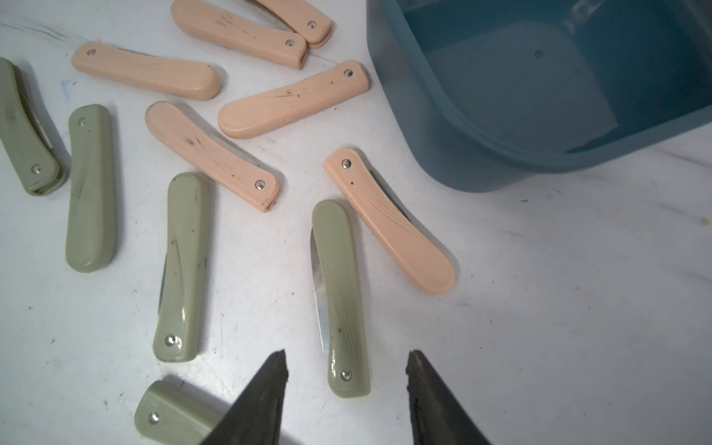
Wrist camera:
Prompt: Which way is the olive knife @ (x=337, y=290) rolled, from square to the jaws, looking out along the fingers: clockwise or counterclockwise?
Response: counterclockwise

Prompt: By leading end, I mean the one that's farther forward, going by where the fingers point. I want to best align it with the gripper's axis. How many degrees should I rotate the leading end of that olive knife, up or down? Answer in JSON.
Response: {"turn": "down", "degrees": 51}

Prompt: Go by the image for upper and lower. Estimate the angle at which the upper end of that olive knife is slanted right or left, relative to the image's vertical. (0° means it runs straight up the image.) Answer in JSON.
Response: {"direction": "left", "degrees": 8}

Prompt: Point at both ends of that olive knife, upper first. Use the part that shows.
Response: (x=324, y=199) and (x=352, y=398)

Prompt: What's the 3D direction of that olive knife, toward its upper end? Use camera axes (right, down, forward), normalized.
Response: [-0.17, -0.96, 0.20]

